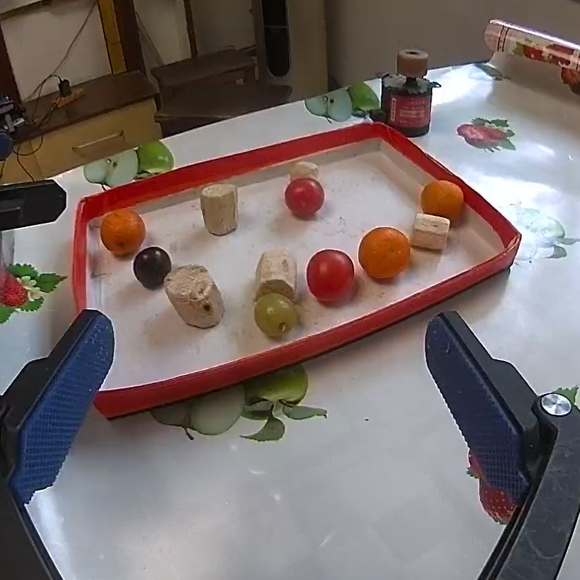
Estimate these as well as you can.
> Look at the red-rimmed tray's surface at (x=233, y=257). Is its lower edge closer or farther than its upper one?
Closer.
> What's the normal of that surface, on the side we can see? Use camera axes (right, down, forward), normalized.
x=-0.05, y=-0.67, z=-0.74
